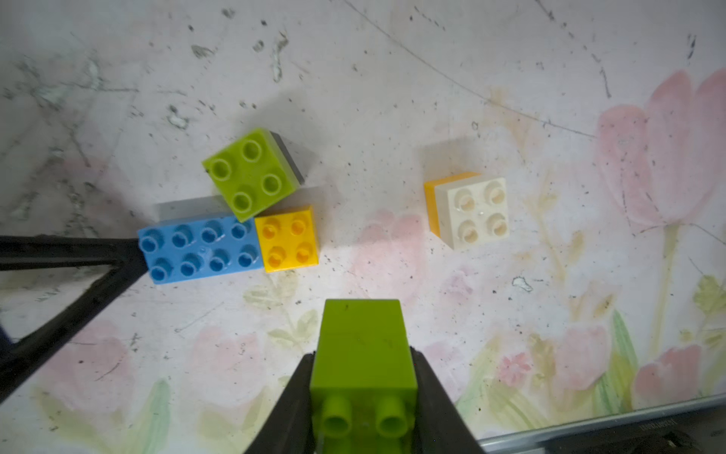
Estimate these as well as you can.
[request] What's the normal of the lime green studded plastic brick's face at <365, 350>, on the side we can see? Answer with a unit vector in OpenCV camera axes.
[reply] [0.00, -0.90, -0.44]
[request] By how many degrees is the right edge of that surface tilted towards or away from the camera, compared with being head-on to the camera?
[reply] 1 deg away.
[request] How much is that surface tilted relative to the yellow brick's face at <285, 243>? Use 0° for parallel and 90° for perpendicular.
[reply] 77 deg.
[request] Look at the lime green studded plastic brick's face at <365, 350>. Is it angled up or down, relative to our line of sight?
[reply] Up.
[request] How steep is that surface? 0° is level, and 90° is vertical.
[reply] 78 deg.
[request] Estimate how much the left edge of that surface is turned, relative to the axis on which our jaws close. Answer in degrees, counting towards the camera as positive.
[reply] -1
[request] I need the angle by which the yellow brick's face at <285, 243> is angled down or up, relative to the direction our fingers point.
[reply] 14 deg up.
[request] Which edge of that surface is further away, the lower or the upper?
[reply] Lower.
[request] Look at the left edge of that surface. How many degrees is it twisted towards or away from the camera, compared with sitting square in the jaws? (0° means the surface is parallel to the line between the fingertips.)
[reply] 7 deg towards.
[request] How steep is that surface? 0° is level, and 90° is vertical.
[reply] 2 deg.
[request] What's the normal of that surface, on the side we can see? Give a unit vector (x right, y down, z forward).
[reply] [0.12, 0.22, -0.97]
